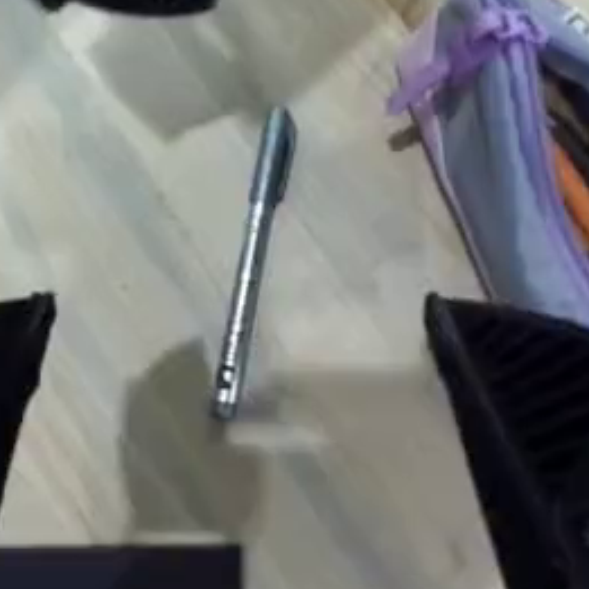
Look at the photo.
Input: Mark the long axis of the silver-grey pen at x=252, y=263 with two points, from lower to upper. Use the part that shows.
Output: x=221, y=419 and x=283, y=108
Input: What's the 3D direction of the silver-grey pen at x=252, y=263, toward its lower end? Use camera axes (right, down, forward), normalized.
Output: [-0.19, 0.98, 0.01]
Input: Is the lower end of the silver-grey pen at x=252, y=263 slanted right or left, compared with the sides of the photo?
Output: left
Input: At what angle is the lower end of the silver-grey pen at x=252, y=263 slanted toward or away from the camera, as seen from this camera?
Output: 1° toward
